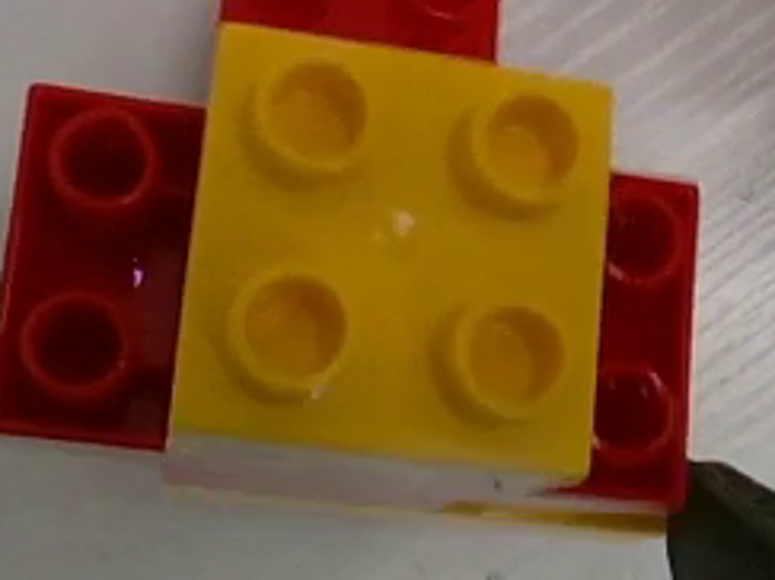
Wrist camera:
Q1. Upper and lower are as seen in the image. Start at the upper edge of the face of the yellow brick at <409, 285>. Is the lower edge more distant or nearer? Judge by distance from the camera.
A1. Nearer.

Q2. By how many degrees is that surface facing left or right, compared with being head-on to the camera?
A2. 10 deg right.

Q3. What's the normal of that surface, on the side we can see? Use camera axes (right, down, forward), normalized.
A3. (0.15, -0.13, -0.98)

